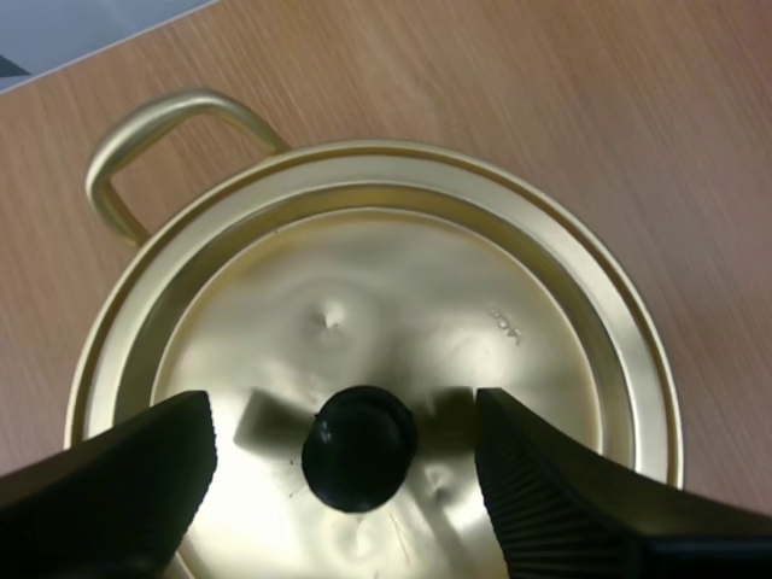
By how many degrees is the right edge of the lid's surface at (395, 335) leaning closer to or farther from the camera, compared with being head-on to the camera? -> Closer to the camera by 1°.
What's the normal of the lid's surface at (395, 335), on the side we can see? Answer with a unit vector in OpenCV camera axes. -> [-0.03, -0.08, -1.00]
